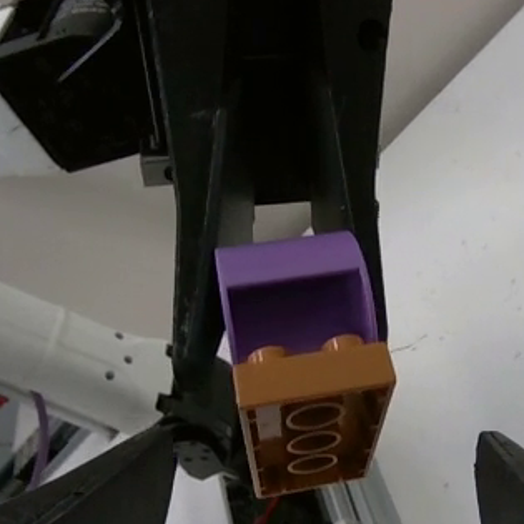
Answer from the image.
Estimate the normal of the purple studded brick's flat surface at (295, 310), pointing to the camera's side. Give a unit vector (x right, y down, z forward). (0.02, -0.07, -1.00)
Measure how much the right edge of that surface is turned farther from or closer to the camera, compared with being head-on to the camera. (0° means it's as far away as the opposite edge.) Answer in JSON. {"direction": "farther", "degrees": 4}
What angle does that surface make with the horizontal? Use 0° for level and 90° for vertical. 62°
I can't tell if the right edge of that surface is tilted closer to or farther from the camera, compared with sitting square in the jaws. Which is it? farther
